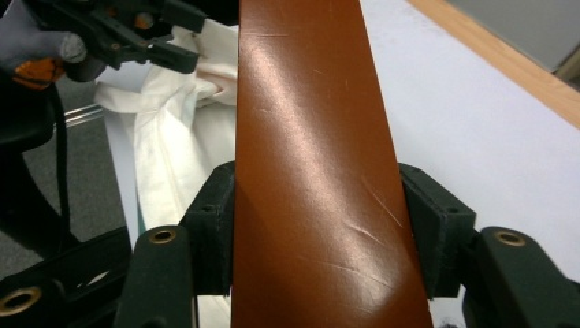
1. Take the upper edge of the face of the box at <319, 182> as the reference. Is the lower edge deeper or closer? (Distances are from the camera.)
closer
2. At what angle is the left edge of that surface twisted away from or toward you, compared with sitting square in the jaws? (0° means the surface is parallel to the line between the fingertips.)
0°
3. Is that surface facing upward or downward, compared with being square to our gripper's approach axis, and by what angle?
43° up
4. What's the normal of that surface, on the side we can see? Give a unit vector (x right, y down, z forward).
(0.02, -0.43, -0.90)
